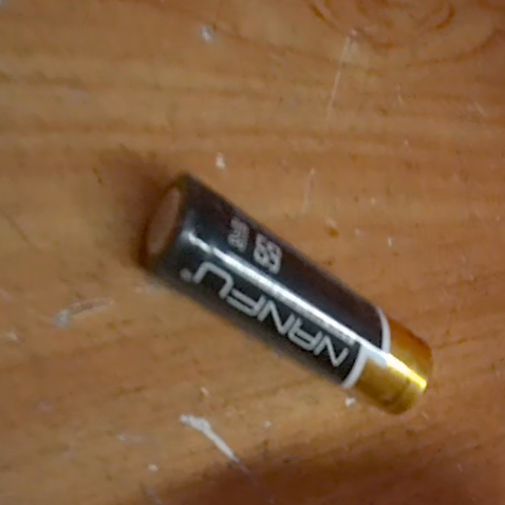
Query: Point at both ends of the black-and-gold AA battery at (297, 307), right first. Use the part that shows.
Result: (423, 392) and (154, 212)
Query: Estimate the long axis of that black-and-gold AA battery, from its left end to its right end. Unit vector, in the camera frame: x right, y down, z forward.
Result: (0.81, 0.47, 0.35)
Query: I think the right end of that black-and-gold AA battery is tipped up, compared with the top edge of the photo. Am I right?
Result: no
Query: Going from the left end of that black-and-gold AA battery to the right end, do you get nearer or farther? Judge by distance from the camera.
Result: farther
